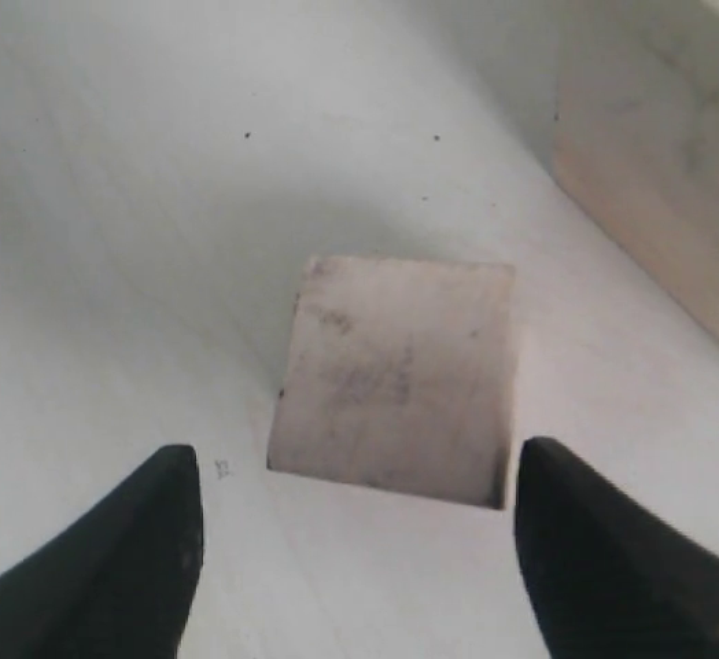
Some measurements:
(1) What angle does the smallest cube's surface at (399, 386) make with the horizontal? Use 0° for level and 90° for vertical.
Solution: 1°
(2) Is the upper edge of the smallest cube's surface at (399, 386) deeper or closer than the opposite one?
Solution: Deeper
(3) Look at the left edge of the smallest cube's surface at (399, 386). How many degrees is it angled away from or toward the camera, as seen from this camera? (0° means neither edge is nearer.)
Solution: 12° away
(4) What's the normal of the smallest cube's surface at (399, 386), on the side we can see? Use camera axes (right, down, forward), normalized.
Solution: (-0.27, -0.24, -0.93)
